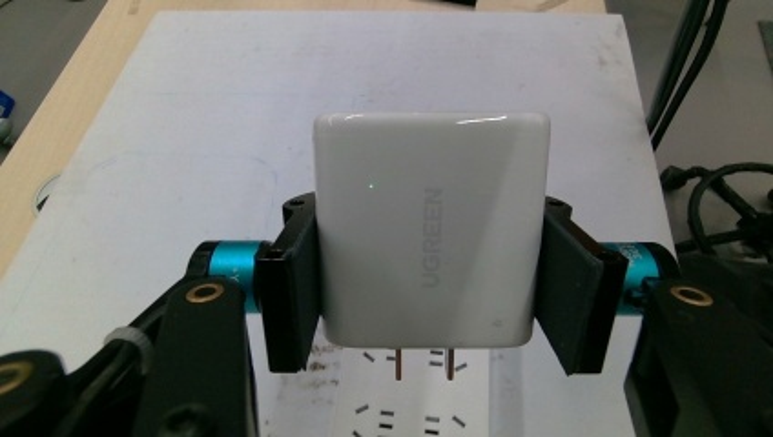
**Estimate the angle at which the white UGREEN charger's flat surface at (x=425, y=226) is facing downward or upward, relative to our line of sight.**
downward by 15 degrees

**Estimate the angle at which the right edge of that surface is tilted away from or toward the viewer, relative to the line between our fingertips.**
toward the viewer by 2 degrees

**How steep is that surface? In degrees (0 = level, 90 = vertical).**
40 degrees

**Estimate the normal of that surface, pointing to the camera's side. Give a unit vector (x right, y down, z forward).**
[-0.04, 0.24, -0.97]

